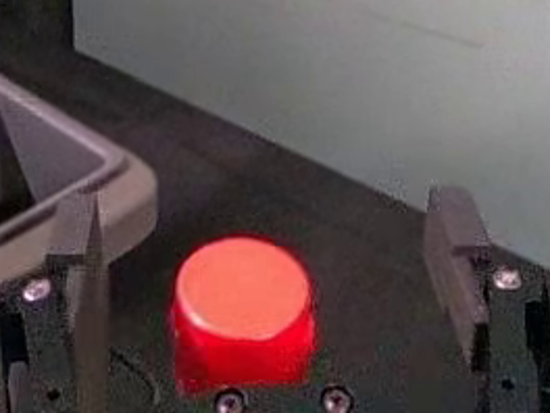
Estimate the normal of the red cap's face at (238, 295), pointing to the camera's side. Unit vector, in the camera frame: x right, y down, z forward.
(0.08, -0.70, -0.71)
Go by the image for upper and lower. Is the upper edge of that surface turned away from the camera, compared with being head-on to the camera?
Yes.
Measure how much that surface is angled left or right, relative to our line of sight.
4 degrees right.
